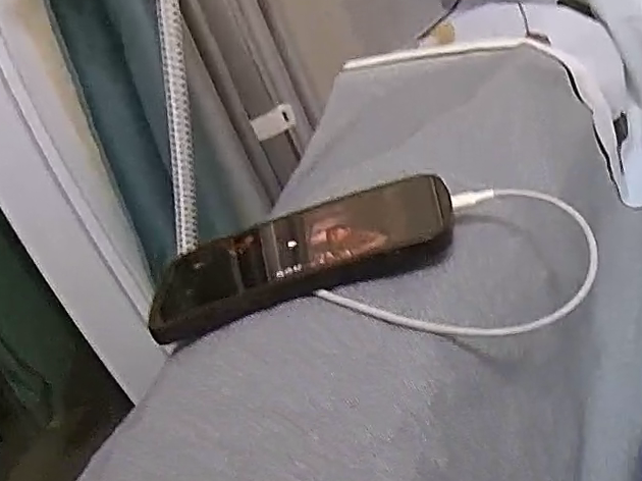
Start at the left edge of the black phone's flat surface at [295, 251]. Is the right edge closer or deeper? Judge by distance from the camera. Closer
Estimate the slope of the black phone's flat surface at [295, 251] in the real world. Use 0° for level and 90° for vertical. 9 degrees
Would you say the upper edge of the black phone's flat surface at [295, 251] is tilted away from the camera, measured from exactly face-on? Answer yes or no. Yes
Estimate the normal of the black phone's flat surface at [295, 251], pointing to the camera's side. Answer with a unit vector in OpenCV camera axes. x=-0.31, y=-0.82, z=-0.48
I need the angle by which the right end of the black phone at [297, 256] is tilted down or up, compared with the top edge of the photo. Up by 18 degrees
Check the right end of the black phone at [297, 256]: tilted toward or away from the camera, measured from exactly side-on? Toward
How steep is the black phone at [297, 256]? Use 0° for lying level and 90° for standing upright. 8 degrees
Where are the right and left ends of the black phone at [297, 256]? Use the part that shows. [454, 210] and [144, 313]
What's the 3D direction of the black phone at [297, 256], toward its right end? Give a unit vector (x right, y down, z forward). x=0.95, y=-0.26, z=-0.16
